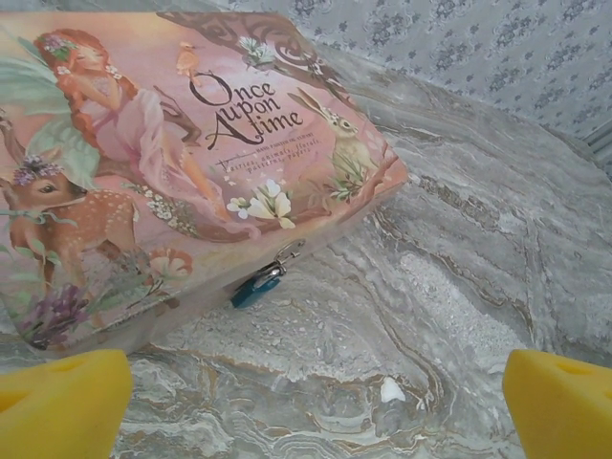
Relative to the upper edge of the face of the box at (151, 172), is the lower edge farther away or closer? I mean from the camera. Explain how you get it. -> Normal (right, down, forward): x=0.42, y=-0.48, z=-0.77
Result: Closer
